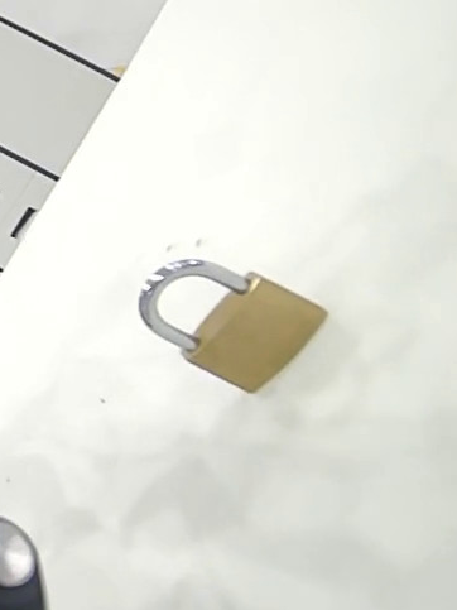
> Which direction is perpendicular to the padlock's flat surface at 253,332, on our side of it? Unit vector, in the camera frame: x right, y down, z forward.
x=0.28, y=0.41, z=-0.87
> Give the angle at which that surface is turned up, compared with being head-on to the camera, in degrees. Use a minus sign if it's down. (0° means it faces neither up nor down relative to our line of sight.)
-28
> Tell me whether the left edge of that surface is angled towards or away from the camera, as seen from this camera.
towards the camera
